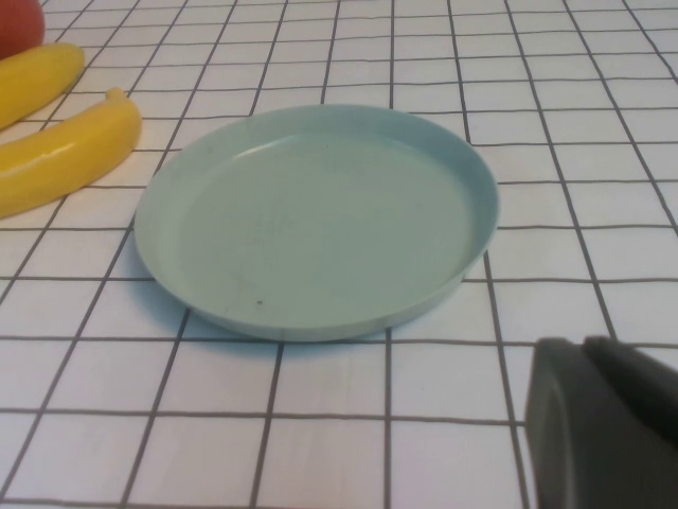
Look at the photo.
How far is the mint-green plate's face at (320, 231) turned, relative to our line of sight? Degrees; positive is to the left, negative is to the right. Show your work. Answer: Normal (right, down, forward): [-0.07, -0.73, -0.68]
Result: 7
